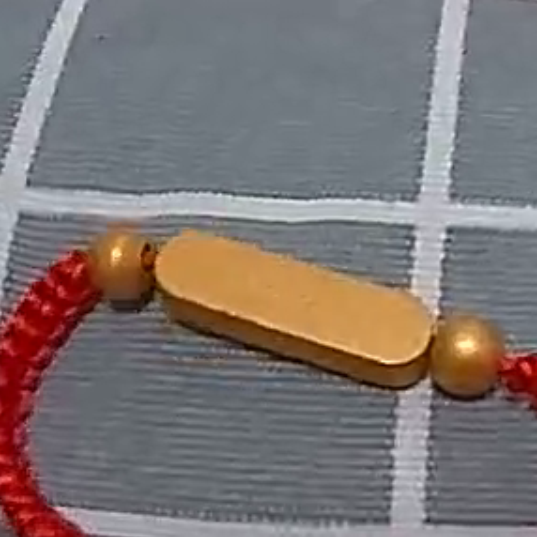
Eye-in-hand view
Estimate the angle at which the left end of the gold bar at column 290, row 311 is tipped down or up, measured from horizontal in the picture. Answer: 18 degrees up
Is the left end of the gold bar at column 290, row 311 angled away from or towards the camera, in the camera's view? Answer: away from the camera
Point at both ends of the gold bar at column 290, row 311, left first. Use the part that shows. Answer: column 152, row 264 and column 430, row 354
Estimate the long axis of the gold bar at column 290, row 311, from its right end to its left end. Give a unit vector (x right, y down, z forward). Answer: [-0.93, -0.30, 0.20]
